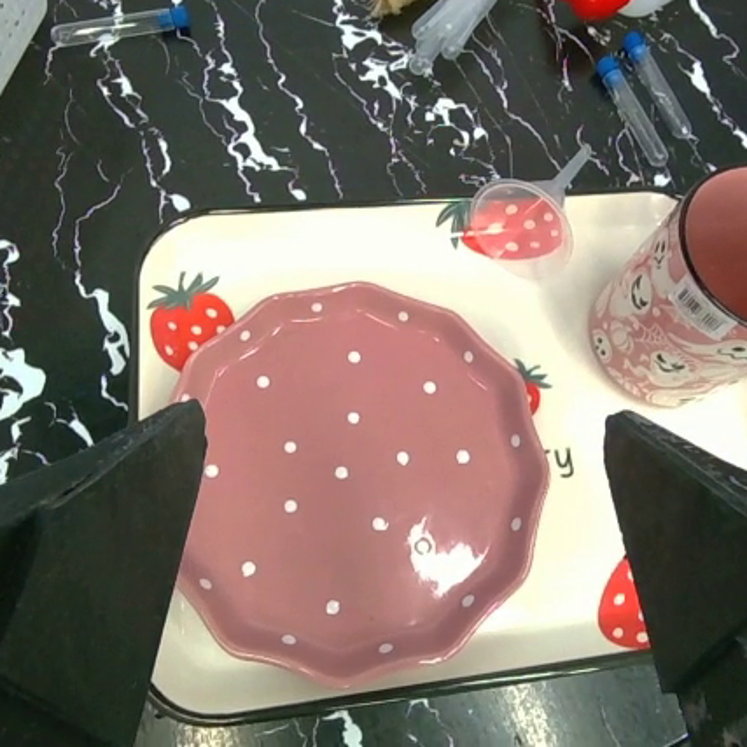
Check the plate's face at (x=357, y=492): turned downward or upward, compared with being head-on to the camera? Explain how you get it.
Normal (right, down, forward): (0.05, -0.30, -0.95)
Result: Up.
